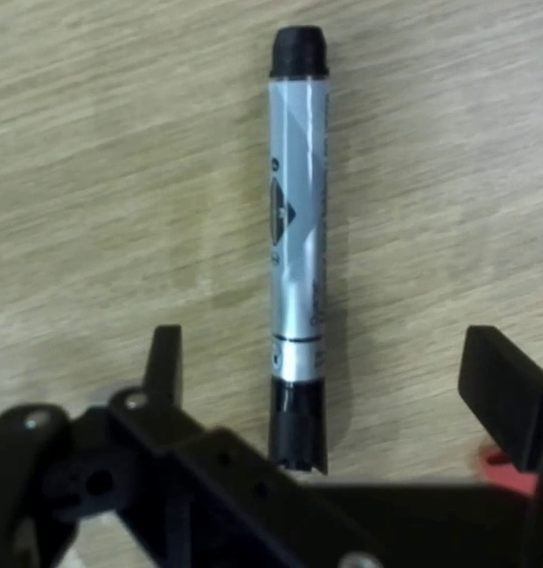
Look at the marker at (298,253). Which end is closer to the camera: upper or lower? Upper.
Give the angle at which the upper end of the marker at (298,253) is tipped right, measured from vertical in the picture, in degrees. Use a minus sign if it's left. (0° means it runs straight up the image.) 0
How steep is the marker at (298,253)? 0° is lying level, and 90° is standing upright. 1 deg.
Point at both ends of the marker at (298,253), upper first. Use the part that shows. (299,26) and (297,471)
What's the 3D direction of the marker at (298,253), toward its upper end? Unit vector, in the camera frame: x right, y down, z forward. x=-0.01, y=-0.96, z=-0.29
